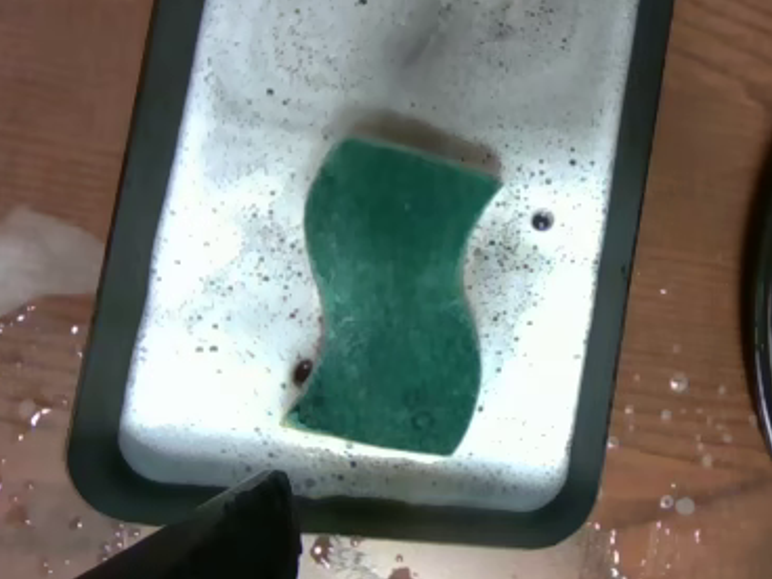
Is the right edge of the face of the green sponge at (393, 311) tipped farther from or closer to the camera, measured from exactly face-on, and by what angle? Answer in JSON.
{"direction": "closer", "degrees": 3}
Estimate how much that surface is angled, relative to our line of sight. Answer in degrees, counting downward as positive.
2
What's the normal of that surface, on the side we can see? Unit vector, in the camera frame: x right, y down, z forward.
(-0.05, 0.00, -1.00)
